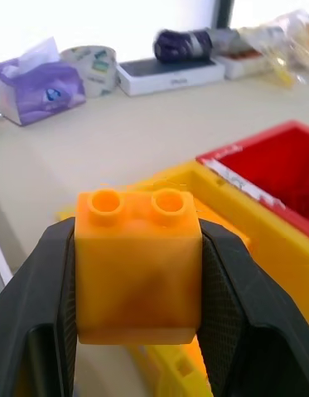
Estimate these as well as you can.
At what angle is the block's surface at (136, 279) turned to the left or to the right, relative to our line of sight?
4° right

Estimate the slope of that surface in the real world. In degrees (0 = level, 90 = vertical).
54°

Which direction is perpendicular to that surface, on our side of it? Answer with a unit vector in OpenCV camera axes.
(0.13, 0.06, -0.99)

